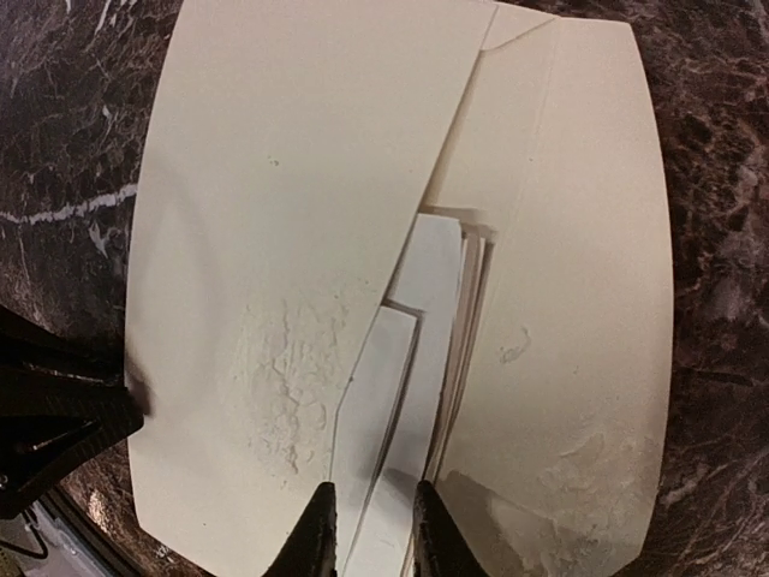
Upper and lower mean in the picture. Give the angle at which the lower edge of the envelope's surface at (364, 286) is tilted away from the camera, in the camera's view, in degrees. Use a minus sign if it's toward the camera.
7

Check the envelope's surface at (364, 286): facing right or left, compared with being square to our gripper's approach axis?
Left.

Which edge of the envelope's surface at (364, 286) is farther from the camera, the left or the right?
The left edge.

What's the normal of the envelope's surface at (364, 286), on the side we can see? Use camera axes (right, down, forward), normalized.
(-0.32, 0.11, -0.94)

